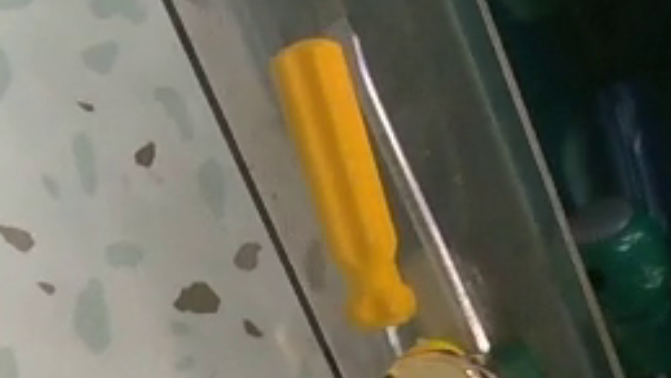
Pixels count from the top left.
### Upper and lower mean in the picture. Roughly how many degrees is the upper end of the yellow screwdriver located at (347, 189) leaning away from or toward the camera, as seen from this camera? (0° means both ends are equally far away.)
1 degree toward

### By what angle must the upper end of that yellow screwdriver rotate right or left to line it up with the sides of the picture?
turn it 17 degrees right

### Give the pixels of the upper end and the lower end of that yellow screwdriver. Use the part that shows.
(300, 39) and (390, 328)

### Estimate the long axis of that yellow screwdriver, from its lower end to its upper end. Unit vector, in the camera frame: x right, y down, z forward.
[-0.31, -0.95, -0.02]

